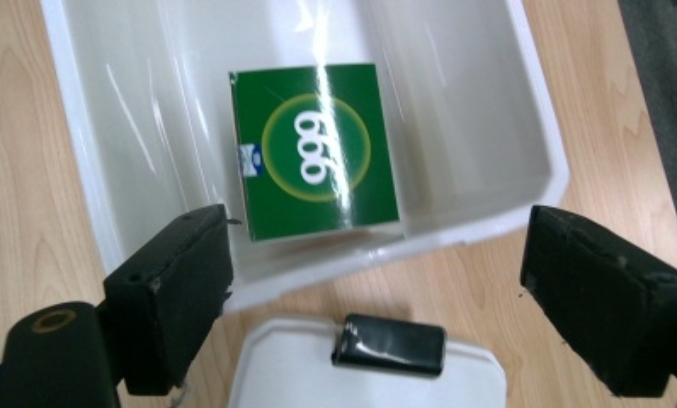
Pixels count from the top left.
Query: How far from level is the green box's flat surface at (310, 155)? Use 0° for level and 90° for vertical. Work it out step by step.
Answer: Normal (right, down, forward): (0.11, -0.10, -0.99)
Up: (0.13, -0.09, -0.99)
Result: 2 degrees.
